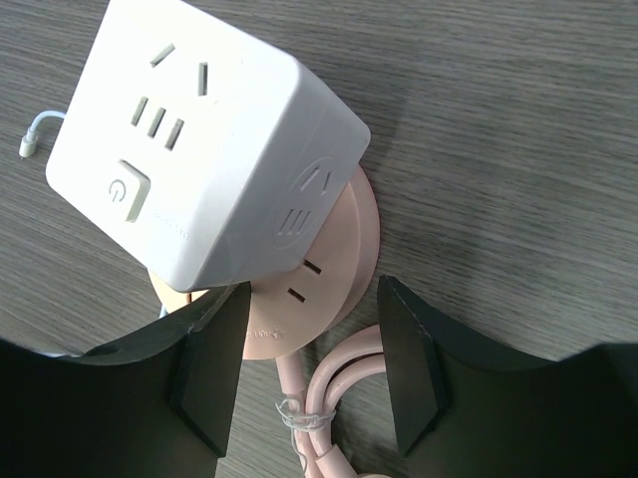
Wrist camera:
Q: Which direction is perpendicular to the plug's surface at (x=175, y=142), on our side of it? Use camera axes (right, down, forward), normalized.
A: [-0.34, 0.01, -0.94]
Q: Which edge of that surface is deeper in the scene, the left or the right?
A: the left edge
